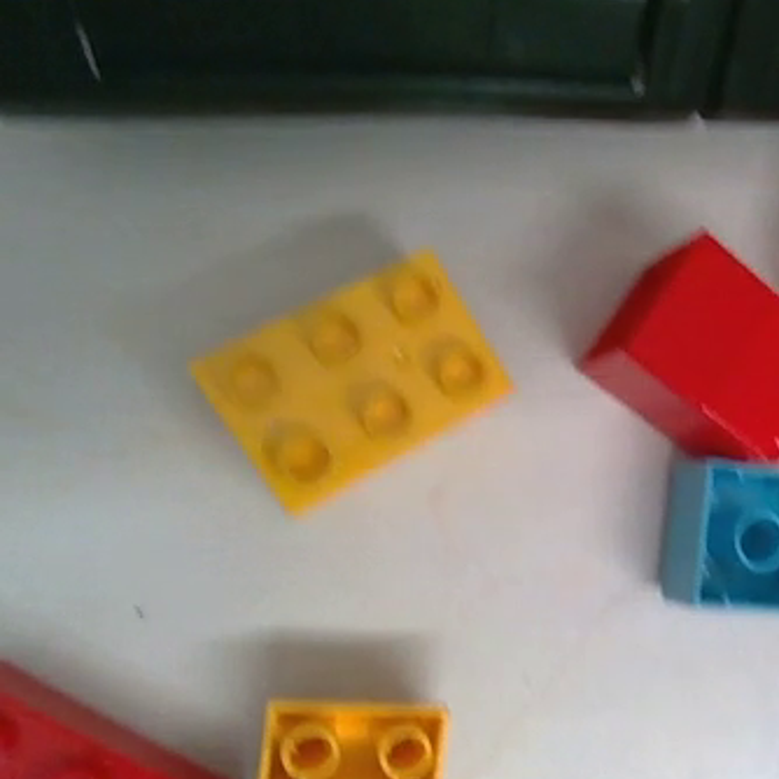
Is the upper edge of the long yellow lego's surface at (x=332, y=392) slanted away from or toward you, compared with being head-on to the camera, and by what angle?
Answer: 5° away.
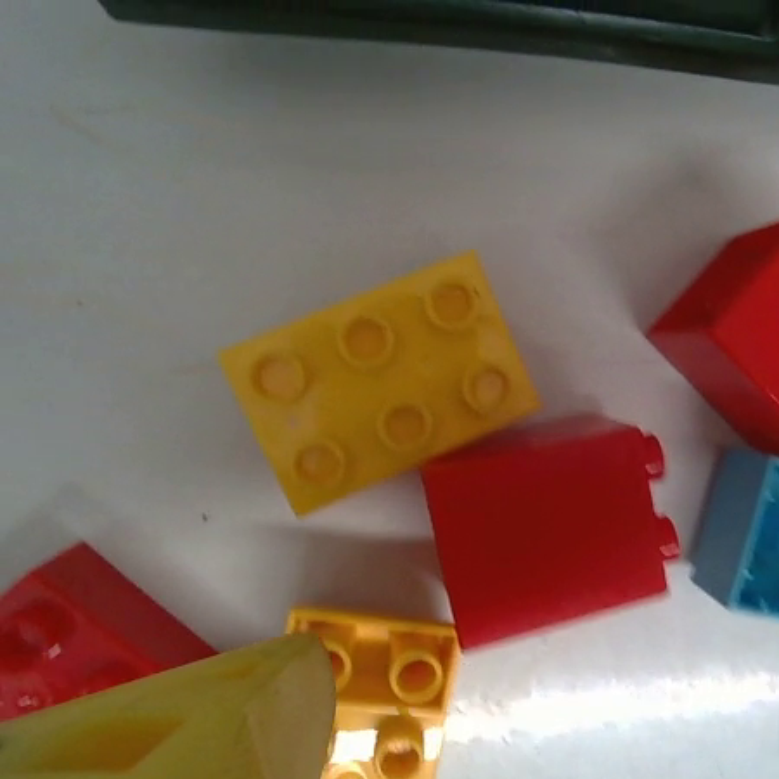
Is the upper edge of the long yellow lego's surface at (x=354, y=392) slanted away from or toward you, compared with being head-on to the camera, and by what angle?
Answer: 2° toward.
